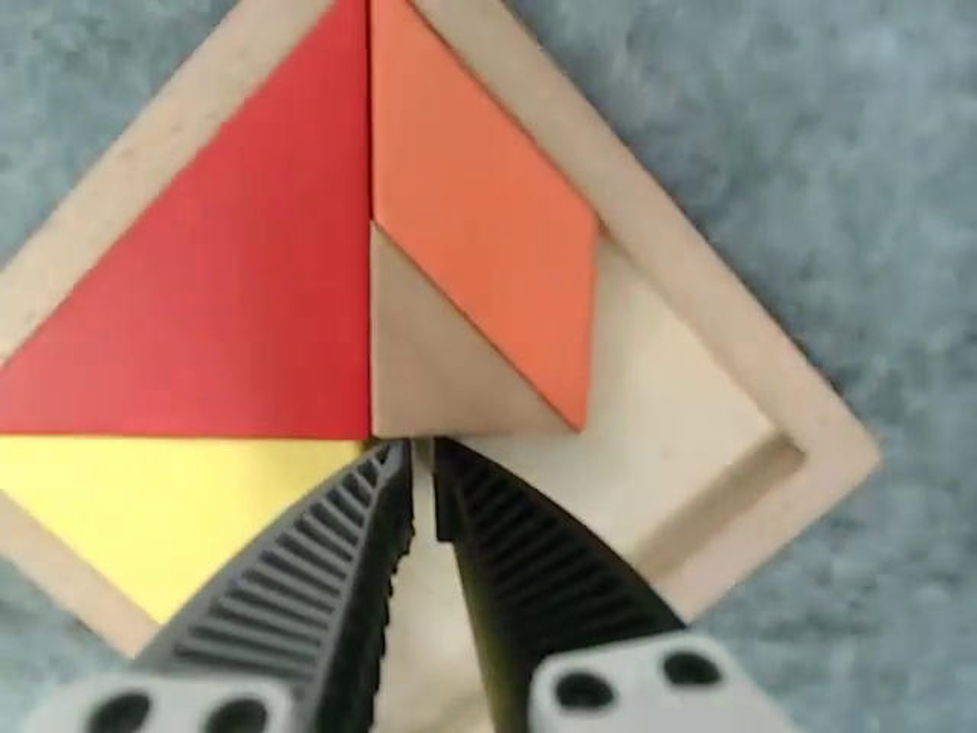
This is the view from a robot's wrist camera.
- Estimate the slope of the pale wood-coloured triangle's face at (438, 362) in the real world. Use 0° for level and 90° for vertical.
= 1°.
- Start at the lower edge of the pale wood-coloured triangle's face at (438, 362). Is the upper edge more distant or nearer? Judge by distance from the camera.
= Nearer.
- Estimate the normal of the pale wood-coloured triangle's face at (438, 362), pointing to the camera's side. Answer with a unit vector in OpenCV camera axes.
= [0.03, 0.20, -0.98]
